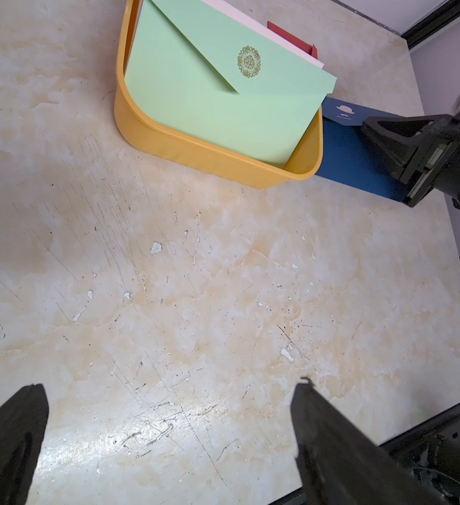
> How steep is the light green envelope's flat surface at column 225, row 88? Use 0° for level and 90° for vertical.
53°
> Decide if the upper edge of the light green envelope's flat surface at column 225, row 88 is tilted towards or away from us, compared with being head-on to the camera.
towards
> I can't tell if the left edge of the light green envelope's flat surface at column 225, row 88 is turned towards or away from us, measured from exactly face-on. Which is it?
towards
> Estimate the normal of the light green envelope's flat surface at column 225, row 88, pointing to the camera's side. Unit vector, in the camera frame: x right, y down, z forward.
x=0.26, y=0.66, z=-0.70
